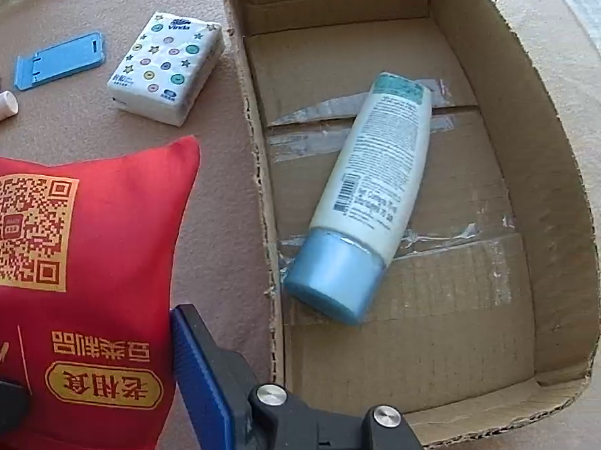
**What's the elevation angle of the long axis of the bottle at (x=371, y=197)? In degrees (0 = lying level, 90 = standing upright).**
3°.

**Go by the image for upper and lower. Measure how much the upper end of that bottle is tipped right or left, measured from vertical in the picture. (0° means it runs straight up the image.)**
20° right.

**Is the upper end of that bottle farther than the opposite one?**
Yes.

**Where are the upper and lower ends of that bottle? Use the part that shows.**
(x=406, y=77) and (x=319, y=311)

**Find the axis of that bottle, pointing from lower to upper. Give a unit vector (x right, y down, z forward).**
(0.43, -0.82, 0.38)

